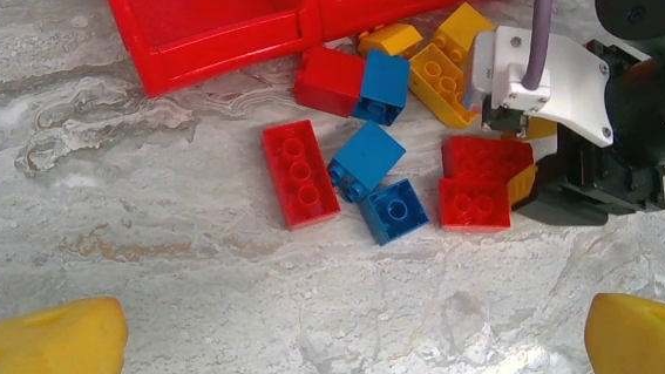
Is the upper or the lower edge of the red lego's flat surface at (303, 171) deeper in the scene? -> Upper
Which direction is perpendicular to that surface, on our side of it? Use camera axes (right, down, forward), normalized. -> [0.13, -0.31, -0.94]
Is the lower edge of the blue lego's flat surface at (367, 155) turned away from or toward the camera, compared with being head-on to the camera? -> Toward
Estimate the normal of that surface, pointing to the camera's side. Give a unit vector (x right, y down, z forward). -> [0.20, -0.28, -0.94]
